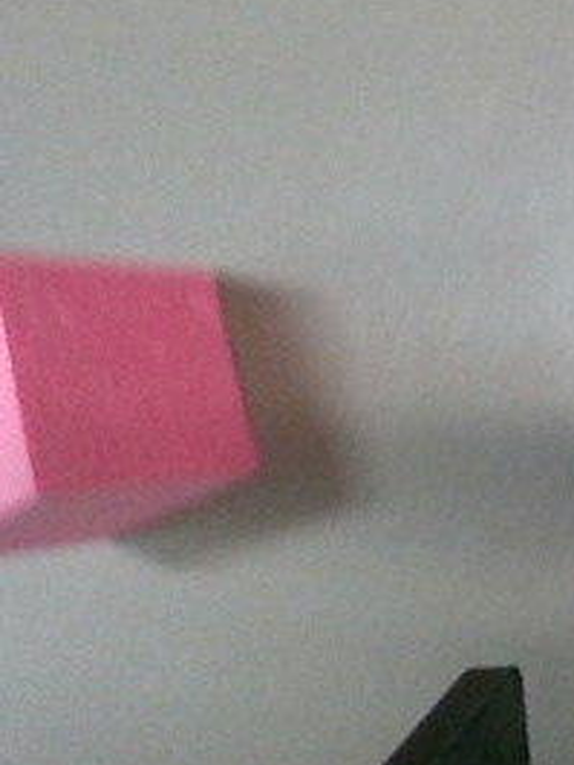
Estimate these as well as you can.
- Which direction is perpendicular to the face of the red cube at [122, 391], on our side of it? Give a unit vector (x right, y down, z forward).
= [0.74, -0.31, -0.60]
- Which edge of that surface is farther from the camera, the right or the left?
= Right.
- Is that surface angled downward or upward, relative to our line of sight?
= Up.
